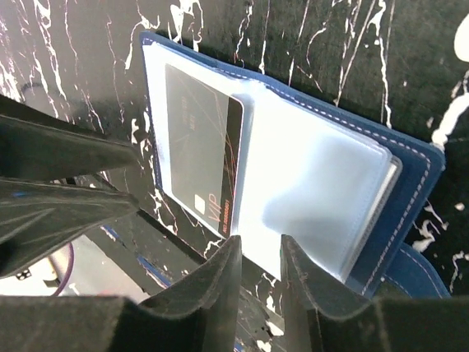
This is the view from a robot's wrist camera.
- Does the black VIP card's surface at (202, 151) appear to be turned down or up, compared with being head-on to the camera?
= Down
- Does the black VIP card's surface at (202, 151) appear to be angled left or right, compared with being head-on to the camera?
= Left
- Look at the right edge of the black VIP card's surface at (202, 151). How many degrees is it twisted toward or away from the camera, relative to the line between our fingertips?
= Toward the camera by 41°
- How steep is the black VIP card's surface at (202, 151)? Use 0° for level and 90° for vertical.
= 3°
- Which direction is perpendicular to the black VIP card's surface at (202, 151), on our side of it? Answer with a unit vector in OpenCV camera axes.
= x=-0.71, y=0.38, z=-0.59
